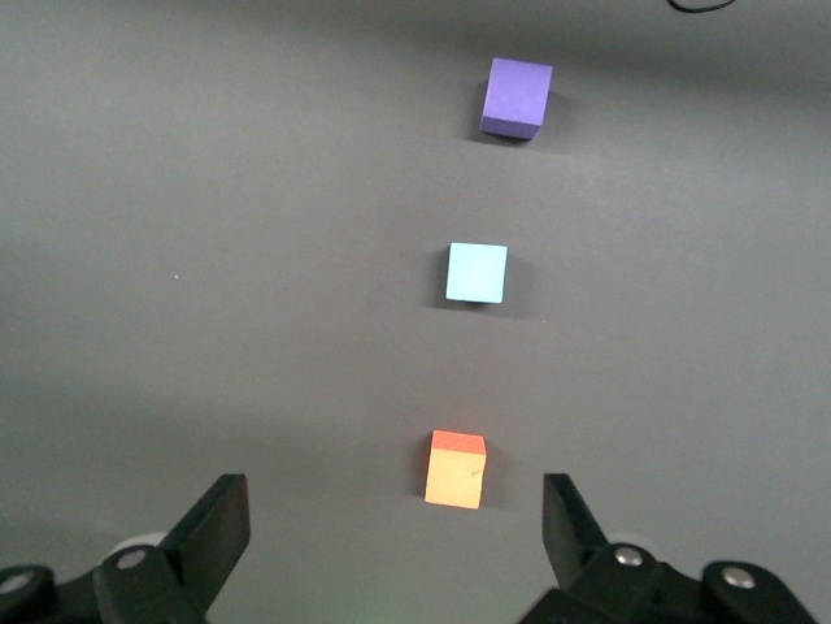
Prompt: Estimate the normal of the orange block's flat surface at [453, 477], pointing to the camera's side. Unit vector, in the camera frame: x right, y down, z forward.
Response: (-0.07, 0.06, -1.00)

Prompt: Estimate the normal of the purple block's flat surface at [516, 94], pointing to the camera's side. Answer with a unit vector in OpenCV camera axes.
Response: (-0.09, 0.08, -0.99)

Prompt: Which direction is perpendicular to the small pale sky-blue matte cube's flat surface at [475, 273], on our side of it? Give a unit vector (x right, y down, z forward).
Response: (-0.12, 0.05, -0.99)

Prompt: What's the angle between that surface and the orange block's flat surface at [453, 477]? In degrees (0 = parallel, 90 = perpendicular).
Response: 3 degrees

